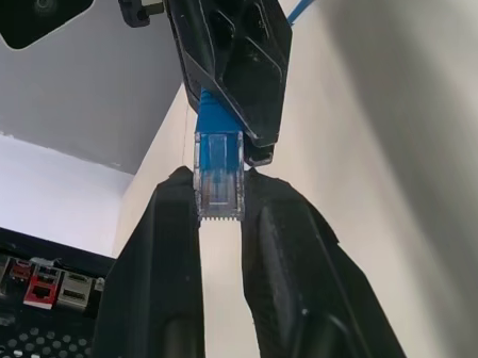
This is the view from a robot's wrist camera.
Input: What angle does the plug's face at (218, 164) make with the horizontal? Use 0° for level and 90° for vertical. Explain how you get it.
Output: Normal (right, down, forward): (0.17, -0.32, -0.93)
Up: (-0.87, -0.31, -0.38)
Result: 72°
